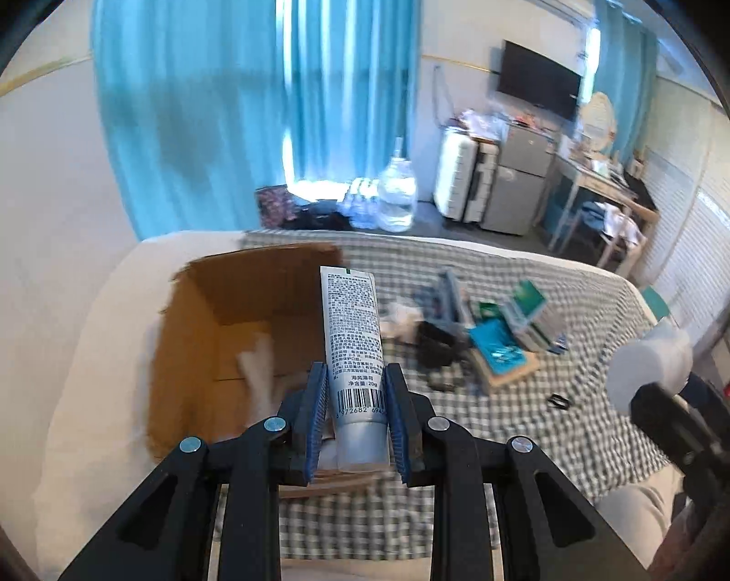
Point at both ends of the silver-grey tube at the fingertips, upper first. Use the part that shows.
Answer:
(346,264) and (363,472)
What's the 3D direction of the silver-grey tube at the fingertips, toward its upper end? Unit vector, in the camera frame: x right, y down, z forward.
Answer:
x=-0.10, y=-0.77, z=0.63
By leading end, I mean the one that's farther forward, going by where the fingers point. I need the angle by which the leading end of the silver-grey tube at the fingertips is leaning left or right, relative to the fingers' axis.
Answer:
5° left.
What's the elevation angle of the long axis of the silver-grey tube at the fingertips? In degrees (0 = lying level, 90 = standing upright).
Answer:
3°.
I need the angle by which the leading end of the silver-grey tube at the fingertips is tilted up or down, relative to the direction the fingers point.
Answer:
37° up.
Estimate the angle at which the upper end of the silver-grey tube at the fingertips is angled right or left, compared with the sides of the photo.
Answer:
5° left.
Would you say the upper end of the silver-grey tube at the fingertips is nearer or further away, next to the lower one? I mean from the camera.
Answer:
Further away.
